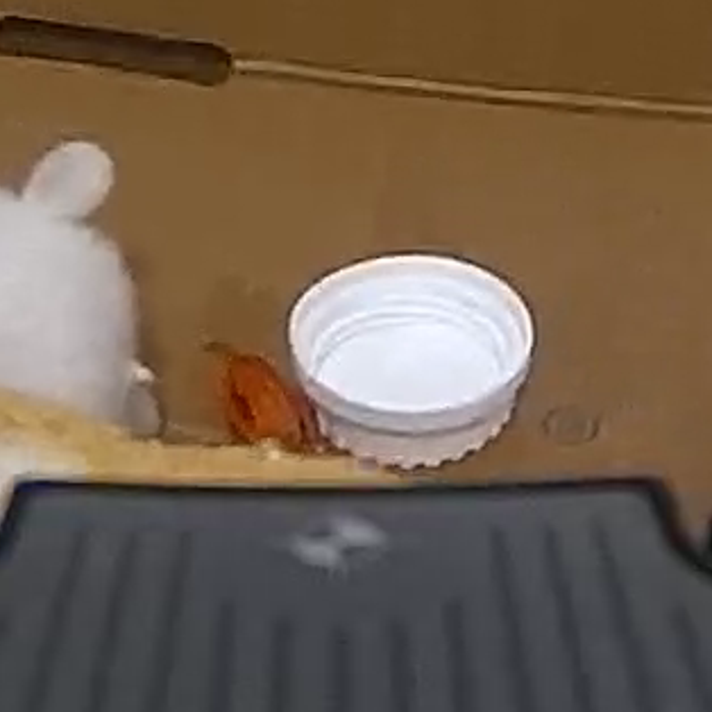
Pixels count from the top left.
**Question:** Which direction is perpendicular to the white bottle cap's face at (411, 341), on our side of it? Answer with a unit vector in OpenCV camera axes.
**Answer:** [-0.06, -0.60, -0.79]

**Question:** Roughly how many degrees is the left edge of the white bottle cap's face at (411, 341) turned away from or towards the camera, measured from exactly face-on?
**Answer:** Away from the camera by 3 deg

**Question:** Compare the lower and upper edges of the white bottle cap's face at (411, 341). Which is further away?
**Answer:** The upper edge

